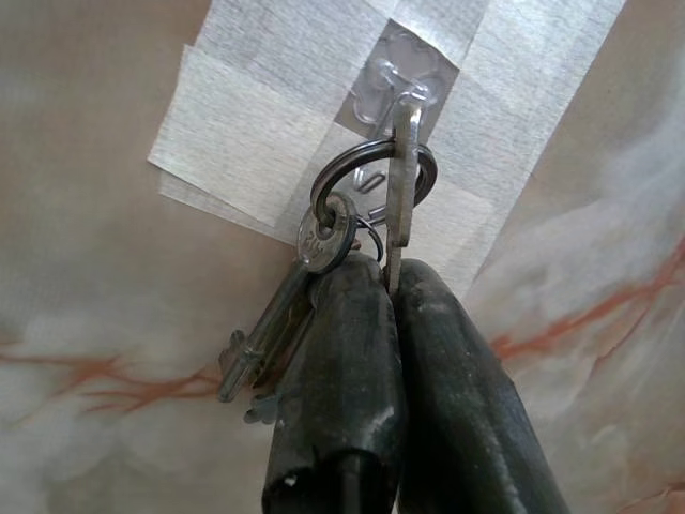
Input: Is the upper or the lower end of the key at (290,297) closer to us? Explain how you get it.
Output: Ends: lower (226,404); upper (350,198)
Axis, upper to lower (right, down, forward): (-0.49, 0.77, 0.41)
Result: upper
